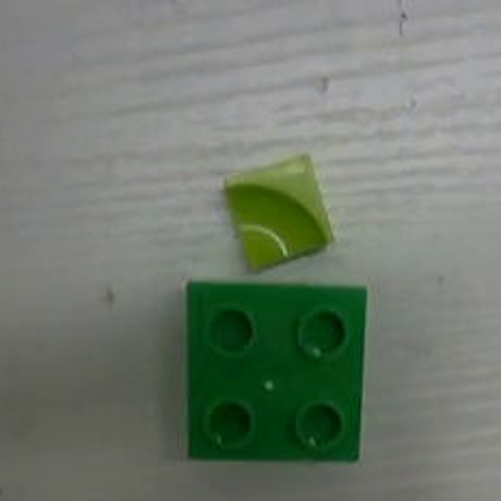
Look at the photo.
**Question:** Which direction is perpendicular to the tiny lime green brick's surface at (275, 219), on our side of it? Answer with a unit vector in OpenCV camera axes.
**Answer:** (-0.13, 0.21, -0.97)

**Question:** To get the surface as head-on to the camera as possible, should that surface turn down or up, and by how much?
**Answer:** turn it up by 10 degrees

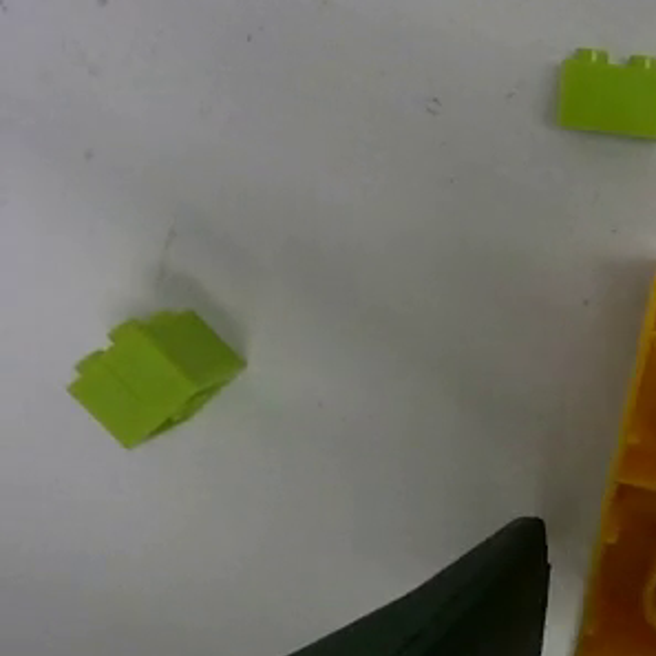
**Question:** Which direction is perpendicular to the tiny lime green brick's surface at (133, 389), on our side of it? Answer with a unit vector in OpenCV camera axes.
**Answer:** (-0.33, 0.07, -0.94)

